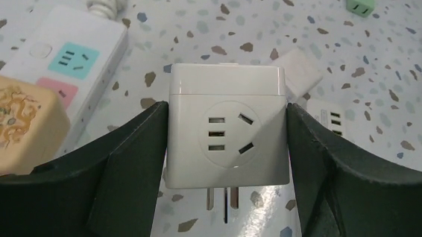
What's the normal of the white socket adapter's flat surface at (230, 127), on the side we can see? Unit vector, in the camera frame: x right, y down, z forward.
(0.03, -0.05, -1.00)
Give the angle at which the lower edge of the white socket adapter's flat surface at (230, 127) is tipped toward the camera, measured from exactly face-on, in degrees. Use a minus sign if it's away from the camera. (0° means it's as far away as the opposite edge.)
1
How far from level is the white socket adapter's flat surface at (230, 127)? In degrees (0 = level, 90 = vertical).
22°
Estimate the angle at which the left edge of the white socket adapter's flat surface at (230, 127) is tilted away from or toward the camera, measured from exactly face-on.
6° toward the camera
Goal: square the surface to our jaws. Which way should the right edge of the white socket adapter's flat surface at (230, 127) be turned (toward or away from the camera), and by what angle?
turn it 7° toward the camera
